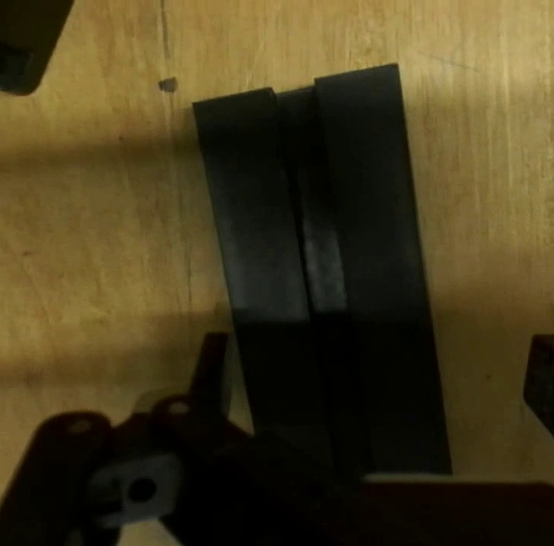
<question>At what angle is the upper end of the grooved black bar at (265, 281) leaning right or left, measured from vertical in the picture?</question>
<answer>9° left</answer>
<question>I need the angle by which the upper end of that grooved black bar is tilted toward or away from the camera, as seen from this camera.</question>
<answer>10° toward</answer>
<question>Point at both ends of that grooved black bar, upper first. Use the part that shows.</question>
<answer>(233, 94) and (296, 469)</answer>
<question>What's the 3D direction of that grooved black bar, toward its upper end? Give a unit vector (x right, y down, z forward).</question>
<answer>x=-0.16, y=-0.98, z=-0.15</answer>
